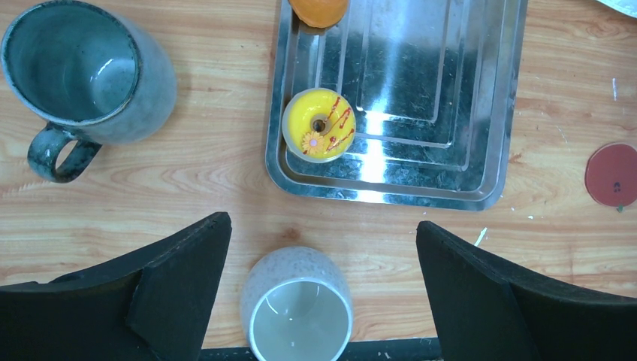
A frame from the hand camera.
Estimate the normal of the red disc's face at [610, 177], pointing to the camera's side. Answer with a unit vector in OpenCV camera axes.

[0.16, 0.05, -0.99]

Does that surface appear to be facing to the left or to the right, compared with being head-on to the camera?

right

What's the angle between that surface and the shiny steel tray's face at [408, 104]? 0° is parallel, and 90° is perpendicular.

0°

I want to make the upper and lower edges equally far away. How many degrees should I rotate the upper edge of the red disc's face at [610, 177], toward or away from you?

turn it away from me by 4°

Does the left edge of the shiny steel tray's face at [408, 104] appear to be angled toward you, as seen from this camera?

yes

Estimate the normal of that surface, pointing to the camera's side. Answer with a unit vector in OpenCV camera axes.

[0.16, 0.04, -0.99]

